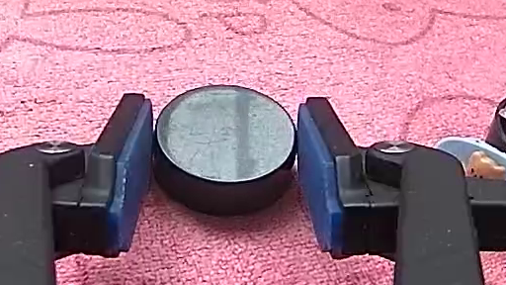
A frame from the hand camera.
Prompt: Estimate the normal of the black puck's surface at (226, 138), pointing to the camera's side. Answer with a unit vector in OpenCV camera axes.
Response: (0.11, -0.45, -0.89)

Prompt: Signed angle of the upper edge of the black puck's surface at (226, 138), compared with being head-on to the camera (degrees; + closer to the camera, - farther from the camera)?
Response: -27

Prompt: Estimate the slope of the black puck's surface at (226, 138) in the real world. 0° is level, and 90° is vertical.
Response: 19 deg

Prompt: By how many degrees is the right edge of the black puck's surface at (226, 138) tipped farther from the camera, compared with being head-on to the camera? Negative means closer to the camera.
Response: 5

